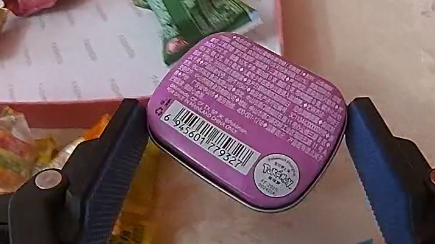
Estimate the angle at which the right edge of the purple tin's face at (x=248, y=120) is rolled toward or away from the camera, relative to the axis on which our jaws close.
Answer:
0 degrees.
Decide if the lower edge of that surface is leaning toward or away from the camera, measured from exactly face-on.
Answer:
Toward.
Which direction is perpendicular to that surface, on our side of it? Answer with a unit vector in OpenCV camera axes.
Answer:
x=-0.07, y=-0.36, z=-0.93
